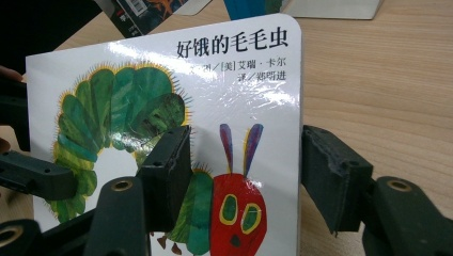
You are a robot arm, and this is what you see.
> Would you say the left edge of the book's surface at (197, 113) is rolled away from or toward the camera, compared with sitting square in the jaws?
Away from the camera
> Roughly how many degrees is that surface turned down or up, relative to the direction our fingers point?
21° up
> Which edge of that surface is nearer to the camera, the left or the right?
The right edge
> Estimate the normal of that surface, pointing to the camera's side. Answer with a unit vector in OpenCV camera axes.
[-0.39, -0.05, -0.92]
